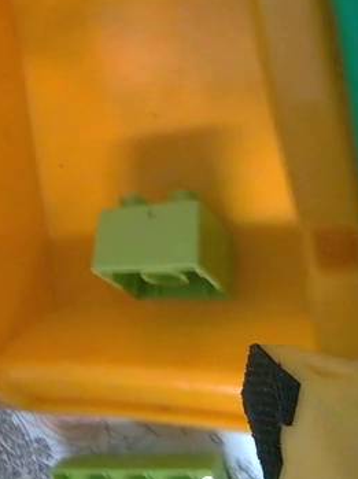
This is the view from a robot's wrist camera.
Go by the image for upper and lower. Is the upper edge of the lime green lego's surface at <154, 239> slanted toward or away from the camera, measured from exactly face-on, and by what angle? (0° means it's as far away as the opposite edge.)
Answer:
away from the camera by 19 deg
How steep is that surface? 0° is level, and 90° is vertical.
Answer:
27 deg
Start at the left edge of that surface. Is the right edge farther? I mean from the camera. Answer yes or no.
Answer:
no
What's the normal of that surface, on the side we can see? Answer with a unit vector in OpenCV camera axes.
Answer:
x=-0.38, y=-0.29, z=-0.88
